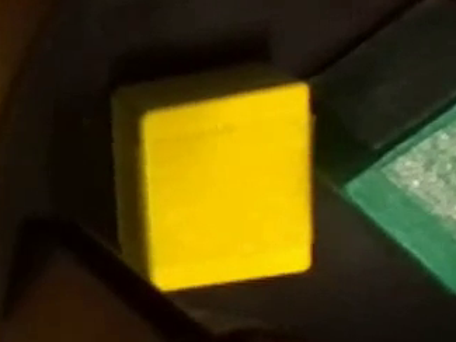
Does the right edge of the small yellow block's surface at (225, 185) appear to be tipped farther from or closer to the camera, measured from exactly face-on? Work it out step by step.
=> Normal (right, down, forward): [0.36, 0.38, -0.85]
Result: Farther from the camera.
